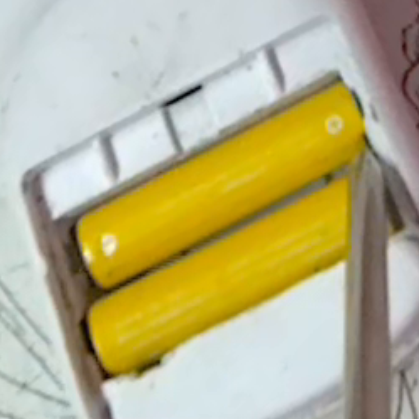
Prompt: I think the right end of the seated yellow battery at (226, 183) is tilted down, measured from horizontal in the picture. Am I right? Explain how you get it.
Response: Ends: right (362, 113); left (82, 258)
Result: no

